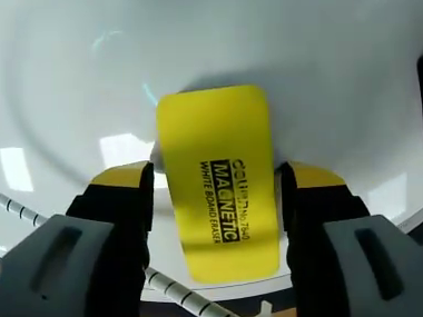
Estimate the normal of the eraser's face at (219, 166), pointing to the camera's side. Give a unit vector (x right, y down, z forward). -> (-0.06, 0.24, -0.97)
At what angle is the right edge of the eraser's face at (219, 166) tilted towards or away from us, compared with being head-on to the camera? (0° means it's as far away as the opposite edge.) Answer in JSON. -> {"direction": "towards", "degrees": 1}
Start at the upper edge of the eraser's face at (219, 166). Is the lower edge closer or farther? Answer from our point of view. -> farther
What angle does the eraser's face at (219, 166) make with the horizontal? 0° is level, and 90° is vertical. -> 1 degree
